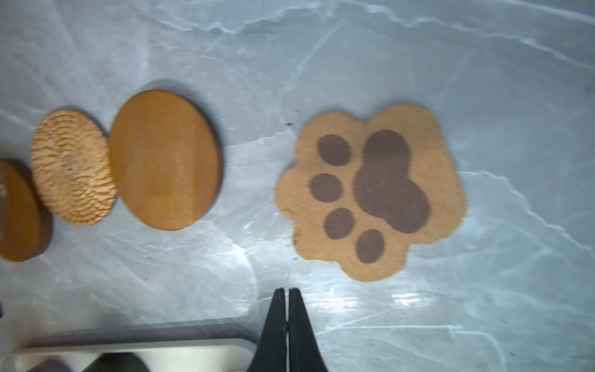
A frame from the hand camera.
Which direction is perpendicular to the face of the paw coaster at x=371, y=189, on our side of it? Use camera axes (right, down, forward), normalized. x=-0.16, y=0.18, z=-0.97
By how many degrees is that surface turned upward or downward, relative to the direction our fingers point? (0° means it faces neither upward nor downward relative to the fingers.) up by 17°
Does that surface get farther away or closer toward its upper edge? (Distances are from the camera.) closer
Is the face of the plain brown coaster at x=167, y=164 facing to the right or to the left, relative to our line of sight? left
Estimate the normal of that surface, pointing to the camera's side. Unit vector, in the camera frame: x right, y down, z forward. x=-0.19, y=0.17, z=-0.97
